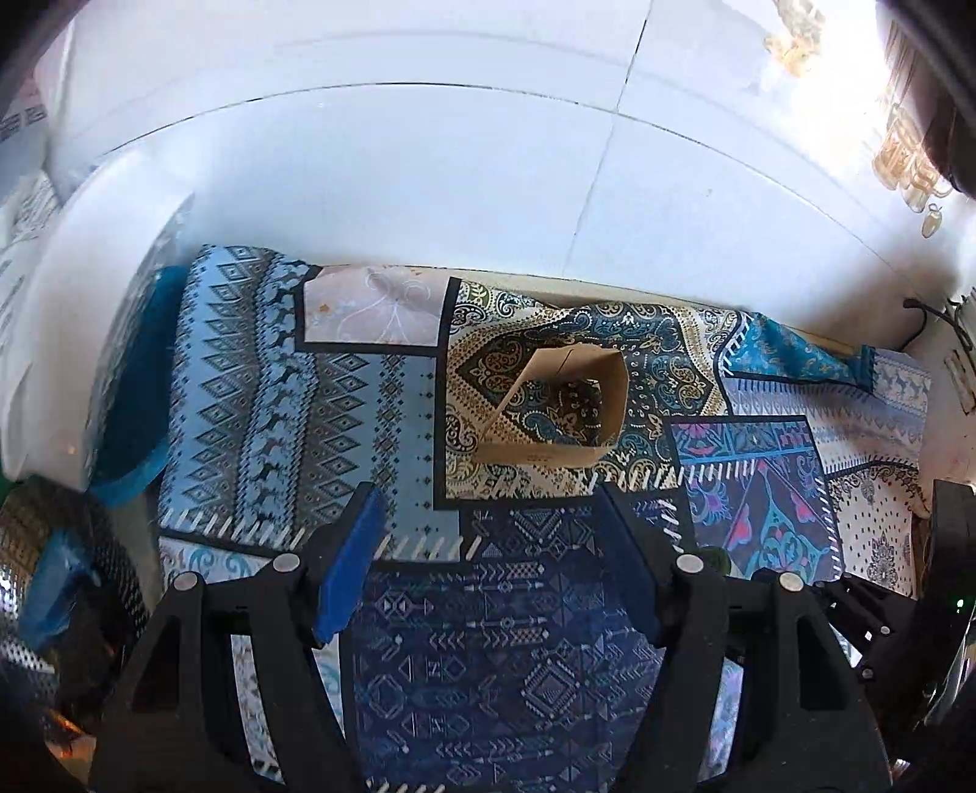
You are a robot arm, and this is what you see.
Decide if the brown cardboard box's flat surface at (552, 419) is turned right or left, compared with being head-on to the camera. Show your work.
Normal (right, down, forward): x=0.14, y=-0.48, z=-0.87
Result: right

